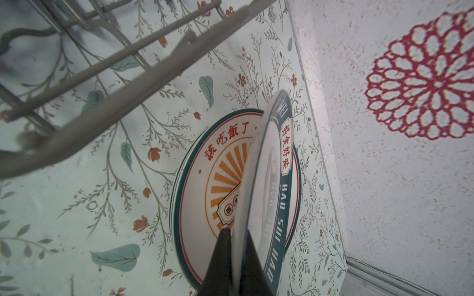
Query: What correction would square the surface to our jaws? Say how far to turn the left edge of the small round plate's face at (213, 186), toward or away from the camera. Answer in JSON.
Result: {"turn": "away", "degrees": 41}
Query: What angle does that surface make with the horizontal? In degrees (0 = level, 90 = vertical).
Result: 2°
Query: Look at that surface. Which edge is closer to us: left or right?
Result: Left
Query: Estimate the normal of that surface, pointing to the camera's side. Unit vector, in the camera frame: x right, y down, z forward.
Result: [0.67, 0.02, -0.74]
